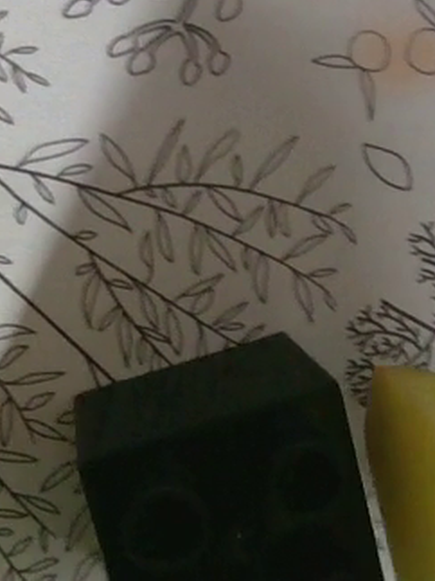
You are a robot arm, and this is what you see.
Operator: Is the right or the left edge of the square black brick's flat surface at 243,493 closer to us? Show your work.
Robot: Normal (right, down, forward): (0.21, 0.18, -0.96)
Result: Left
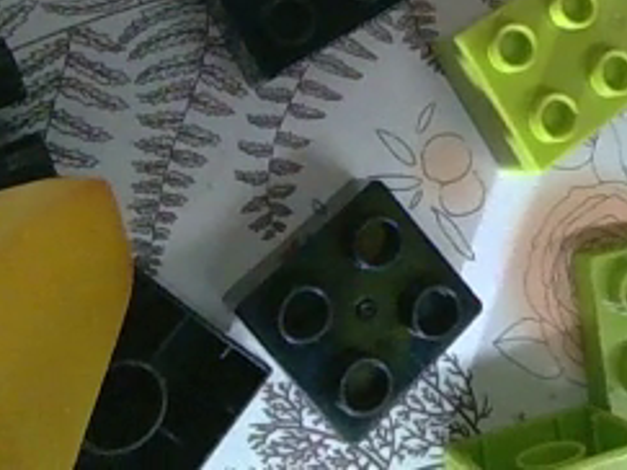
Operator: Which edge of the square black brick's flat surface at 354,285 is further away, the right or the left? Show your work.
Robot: Normal (right, down, forward): (0.19, -0.02, -0.98)
Result: Right
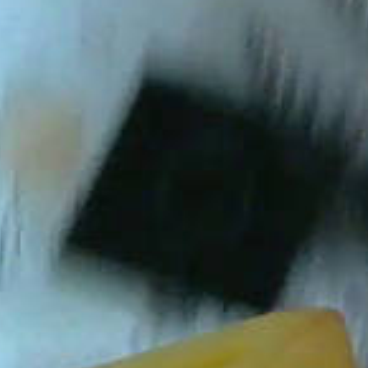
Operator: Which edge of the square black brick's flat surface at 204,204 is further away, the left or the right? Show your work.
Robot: Normal (right, down, forward): (-0.24, 0.09, -0.97)
Result: Left
